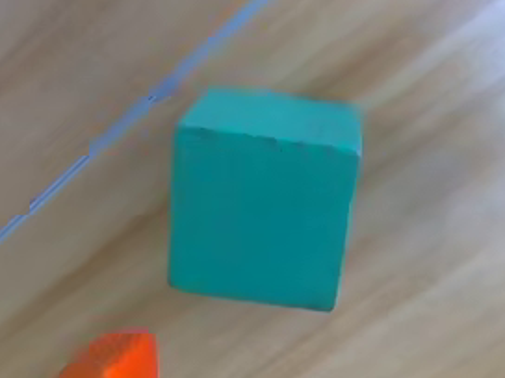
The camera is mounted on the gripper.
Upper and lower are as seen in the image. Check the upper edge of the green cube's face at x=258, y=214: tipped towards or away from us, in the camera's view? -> towards
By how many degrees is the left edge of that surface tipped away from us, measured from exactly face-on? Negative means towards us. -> 7
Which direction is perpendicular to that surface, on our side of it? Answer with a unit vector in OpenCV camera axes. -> [-0.13, 0.32, -0.94]
